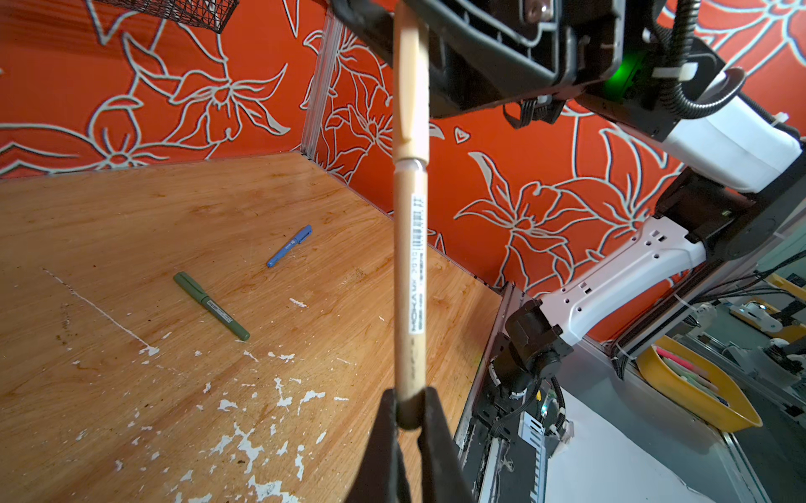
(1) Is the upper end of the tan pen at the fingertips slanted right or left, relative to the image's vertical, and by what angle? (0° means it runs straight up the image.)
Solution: 0°
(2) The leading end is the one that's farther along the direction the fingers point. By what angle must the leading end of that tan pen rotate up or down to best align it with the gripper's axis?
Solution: Turn it 61° down
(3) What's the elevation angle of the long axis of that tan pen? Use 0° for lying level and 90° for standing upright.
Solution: 49°
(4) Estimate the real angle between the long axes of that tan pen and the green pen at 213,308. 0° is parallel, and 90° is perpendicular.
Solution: 56°
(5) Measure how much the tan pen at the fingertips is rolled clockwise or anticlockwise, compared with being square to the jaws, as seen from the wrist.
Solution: 0°
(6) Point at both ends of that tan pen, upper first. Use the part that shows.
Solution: 411,0 and 410,429
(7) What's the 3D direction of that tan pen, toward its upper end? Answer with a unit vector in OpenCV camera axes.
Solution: x=0.00, y=-1.00, z=0.00
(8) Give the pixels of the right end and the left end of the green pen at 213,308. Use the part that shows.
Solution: 247,339 and 176,274
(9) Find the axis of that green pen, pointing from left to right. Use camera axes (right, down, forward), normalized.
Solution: x=0.81, y=0.55, z=-0.18
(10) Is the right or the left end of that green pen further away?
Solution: Left
